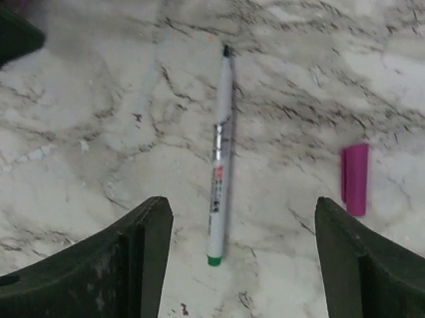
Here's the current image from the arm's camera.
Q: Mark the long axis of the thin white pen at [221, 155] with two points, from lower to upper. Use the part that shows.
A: [215, 265] and [228, 45]
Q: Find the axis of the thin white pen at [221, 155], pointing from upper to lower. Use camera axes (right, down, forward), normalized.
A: x=-0.05, y=0.96, z=0.26
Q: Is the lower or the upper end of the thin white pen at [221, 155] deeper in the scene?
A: The lower end
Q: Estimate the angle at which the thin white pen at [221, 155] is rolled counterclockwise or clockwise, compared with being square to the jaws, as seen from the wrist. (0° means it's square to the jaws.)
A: Clockwise by 7°
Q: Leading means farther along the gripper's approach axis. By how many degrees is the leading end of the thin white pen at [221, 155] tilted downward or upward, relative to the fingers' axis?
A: Upward by 54°
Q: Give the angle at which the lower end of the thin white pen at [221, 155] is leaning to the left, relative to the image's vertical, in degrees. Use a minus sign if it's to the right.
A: 3
